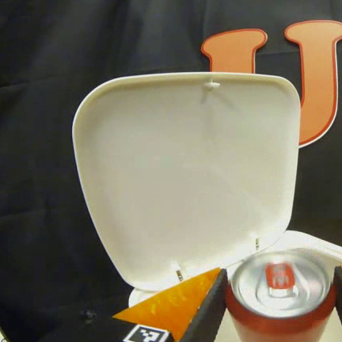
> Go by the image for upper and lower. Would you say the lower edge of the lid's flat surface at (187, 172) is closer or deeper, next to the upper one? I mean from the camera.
Deeper.
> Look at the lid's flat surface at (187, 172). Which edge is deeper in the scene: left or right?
Right.
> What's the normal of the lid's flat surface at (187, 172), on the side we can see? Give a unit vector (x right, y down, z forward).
x=0.37, y=0.27, z=-0.89
